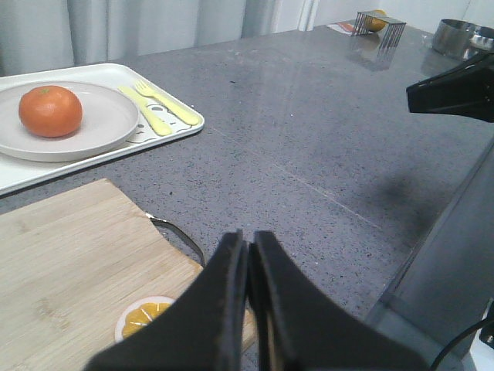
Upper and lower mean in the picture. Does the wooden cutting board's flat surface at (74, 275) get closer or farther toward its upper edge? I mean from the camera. farther
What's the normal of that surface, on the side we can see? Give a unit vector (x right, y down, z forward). (0.16, -0.79, -0.60)
